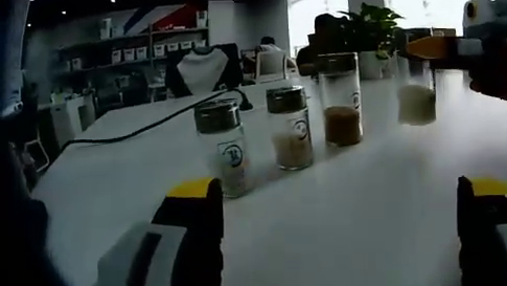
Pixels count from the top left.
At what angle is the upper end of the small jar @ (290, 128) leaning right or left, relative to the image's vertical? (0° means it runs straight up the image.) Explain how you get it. Ends: upper (287, 87); lower (294, 170)
Result: 5 degrees left
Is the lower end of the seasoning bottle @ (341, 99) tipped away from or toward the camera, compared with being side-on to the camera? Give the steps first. Ends: lower (345, 145); upper (336, 53)
Axis, upper to lower (right, down, forward): [0.19, 0.93, 0.33]
Result: Away from the camera
